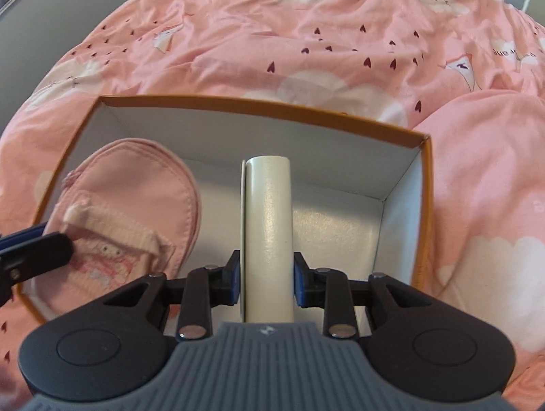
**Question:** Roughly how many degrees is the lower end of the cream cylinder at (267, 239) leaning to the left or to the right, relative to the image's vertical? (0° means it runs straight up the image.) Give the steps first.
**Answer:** Ends: lower (270, 323); upper (264, 155)
Result: To the right by 2 deg.

